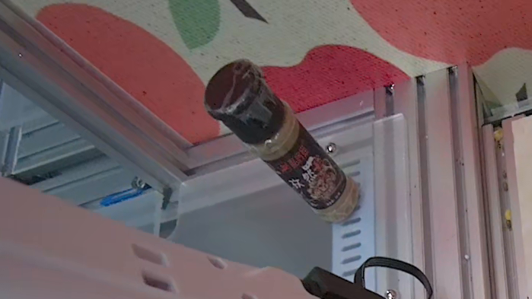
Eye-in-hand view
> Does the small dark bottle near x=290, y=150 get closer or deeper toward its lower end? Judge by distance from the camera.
Deeper.
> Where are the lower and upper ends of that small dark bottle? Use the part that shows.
x=351, y=215 and x=217, y=71
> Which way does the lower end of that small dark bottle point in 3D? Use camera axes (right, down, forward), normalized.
(0.62, 0.60, 0.51)
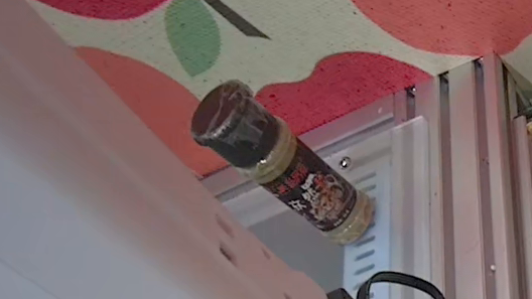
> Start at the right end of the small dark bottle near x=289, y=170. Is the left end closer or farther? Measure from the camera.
Closer.
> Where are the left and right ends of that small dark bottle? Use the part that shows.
x=202, y=99 and x=365, y=231
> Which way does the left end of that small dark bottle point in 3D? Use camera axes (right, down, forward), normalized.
(-0.70, -0.56, -0.43)
